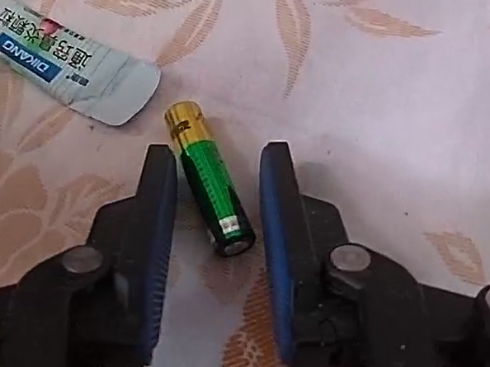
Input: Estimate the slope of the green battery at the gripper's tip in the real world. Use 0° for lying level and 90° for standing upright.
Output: 5 degrees
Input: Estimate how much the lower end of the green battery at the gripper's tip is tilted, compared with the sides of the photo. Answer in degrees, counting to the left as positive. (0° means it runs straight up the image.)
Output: -23
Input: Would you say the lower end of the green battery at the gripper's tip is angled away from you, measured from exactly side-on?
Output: no
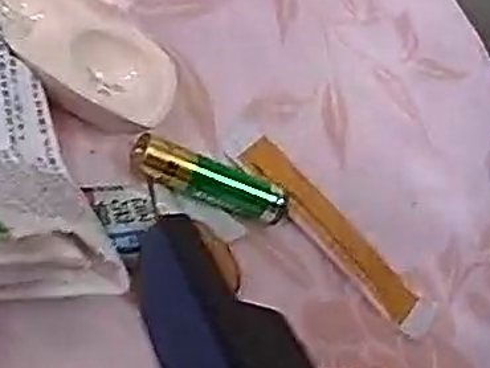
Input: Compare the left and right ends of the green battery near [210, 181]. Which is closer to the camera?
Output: left
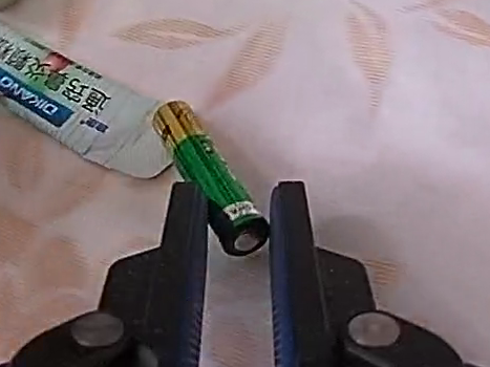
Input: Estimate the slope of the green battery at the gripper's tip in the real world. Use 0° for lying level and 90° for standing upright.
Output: 6 degrees
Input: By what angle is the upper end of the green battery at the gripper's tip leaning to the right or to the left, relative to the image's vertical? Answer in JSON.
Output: {"direction": "left", "degrees": 32}
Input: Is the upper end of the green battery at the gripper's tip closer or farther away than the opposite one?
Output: farther away
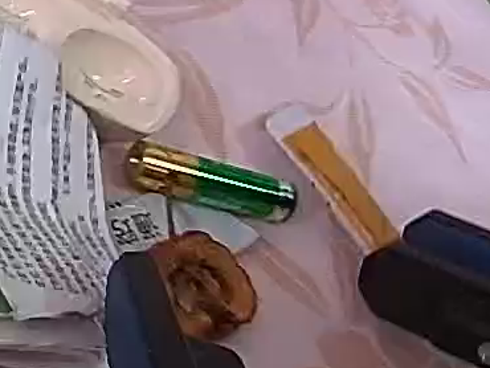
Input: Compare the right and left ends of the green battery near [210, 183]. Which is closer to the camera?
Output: left
